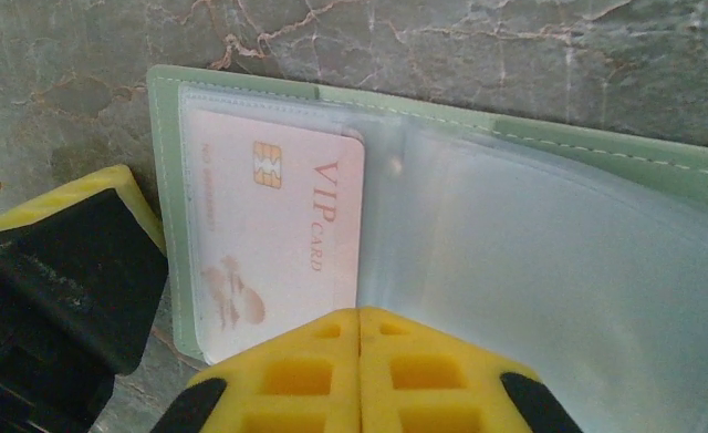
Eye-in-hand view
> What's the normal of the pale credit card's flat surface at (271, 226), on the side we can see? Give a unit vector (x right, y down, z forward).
(-0.51, 0.34, -0.79)
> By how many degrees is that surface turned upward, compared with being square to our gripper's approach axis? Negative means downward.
10
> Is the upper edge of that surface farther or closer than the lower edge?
Closer
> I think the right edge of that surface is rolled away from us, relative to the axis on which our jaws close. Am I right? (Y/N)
N
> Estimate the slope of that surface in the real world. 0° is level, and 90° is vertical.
1 degree
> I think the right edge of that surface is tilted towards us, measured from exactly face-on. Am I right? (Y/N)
Y
